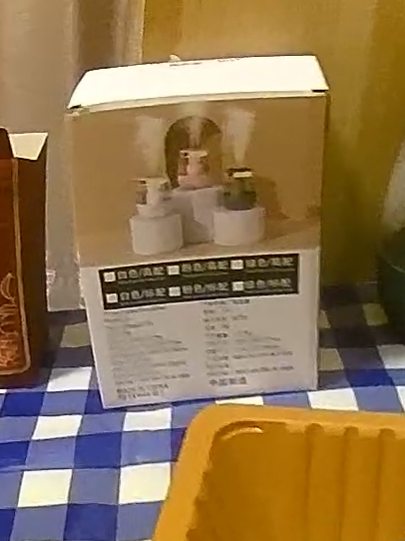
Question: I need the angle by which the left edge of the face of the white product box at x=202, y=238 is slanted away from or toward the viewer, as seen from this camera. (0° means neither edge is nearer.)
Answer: away from the viewer by 1°

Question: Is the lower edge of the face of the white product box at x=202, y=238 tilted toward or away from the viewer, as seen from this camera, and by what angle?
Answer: away from the viewer by 21°

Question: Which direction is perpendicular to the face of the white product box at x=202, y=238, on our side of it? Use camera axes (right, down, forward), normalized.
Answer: [-0.01, 0.40, -0.92]

